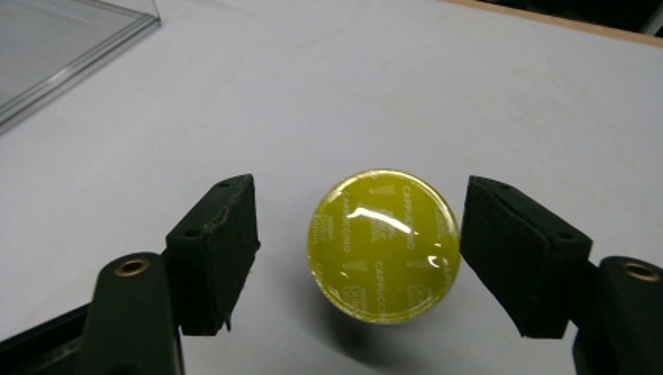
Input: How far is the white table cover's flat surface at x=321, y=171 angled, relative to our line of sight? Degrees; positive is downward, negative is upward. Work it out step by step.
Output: Normal (right, down, forward): [0.03, -0.58, -0.82]
Result: -38
